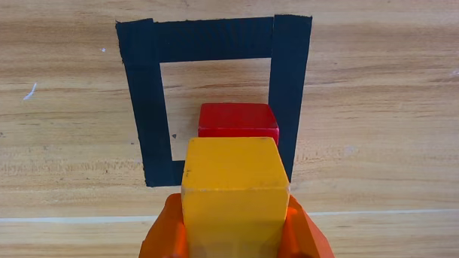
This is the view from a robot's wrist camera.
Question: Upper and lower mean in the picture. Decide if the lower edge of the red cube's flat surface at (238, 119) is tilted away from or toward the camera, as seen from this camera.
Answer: Toward the camera.

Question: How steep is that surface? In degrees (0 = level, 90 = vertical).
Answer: 90°.

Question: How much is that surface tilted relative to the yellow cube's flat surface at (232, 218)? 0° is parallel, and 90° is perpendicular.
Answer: 89°.

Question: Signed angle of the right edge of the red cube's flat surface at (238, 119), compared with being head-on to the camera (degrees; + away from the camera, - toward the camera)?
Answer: 2

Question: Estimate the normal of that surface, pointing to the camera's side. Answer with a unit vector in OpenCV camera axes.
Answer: (0.00, -0.93, -0.38)

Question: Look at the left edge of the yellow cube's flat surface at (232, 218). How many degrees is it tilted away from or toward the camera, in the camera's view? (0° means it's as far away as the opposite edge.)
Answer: 3° toward the camera.

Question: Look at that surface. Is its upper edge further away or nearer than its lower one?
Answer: Nearer.

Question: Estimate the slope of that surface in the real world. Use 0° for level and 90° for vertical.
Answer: 1°.

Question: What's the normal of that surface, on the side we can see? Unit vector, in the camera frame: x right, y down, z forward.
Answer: (0.04, 0.40, -0.92)

